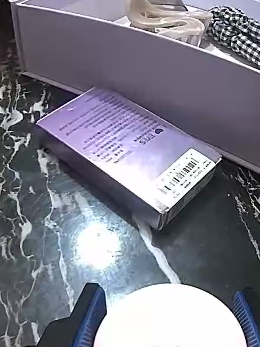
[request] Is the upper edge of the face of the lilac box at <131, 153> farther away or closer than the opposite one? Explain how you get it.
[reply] Normal (right, down, forward): x=0.03, y=-0.67, z=-0.75
Result: farther away
